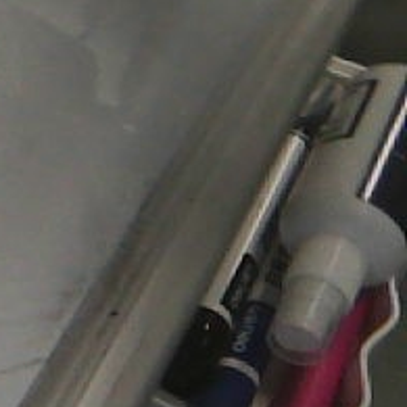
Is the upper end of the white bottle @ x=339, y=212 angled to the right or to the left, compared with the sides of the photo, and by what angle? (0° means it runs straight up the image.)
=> right by 14 degrees
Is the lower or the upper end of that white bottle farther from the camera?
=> upper
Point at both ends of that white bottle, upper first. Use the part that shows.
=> x=378, y=60 and x=301, y=365
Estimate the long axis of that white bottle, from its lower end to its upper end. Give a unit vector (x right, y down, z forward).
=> x=0.26, y=-0.73, z=0.64
